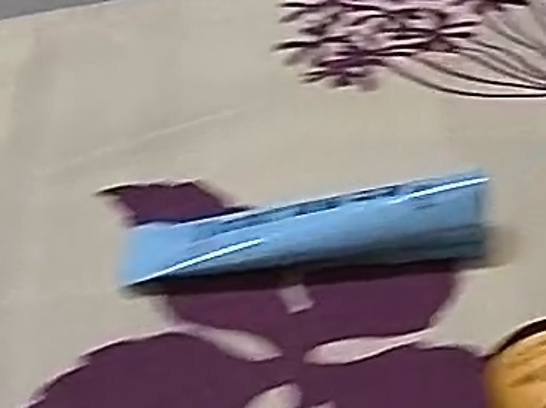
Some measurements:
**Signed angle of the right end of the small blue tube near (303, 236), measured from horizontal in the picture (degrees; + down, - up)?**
-6

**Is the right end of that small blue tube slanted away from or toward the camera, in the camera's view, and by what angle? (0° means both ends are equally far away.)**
14 degrees toward the camera.

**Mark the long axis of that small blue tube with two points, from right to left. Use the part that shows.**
(492, 215) and (114, 257)

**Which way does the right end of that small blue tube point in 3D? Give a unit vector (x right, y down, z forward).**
(0.96, -0.11, -0.26)

